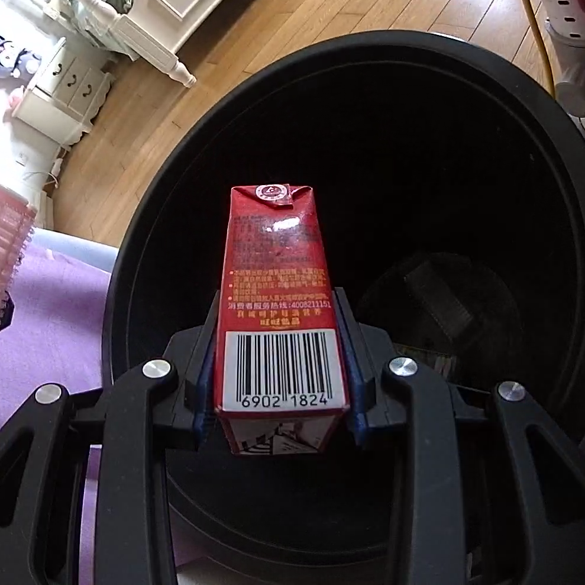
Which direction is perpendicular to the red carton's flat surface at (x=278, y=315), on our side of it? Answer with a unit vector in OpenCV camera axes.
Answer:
(-0.03, -0.56, -0.83)
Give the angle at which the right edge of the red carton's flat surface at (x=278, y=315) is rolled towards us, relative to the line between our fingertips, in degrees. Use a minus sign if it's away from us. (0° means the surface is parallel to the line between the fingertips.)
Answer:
3
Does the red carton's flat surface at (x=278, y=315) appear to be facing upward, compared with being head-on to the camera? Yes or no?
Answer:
yes
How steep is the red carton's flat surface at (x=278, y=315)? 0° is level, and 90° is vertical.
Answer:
36°
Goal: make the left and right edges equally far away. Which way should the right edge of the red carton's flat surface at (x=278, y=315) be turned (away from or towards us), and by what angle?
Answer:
turn it 4° away from us
